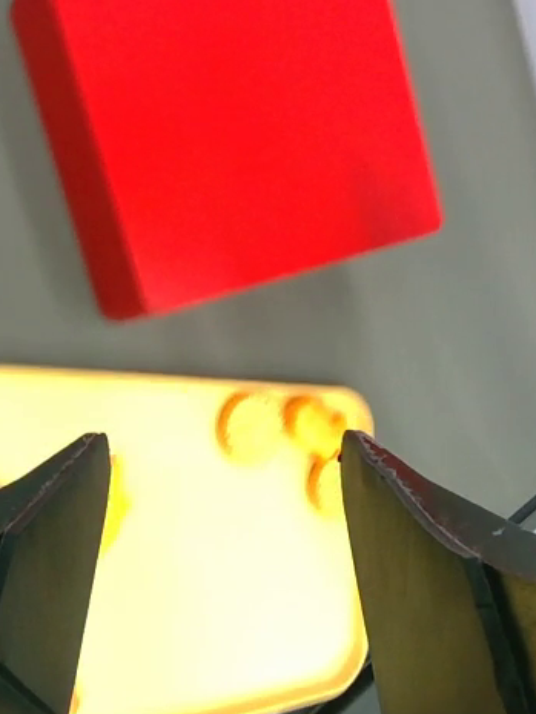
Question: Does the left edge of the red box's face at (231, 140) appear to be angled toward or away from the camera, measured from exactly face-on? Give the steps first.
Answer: Normal (right, down, forward): x=0.57, y=-0.07, z=-0.82
Result: toward

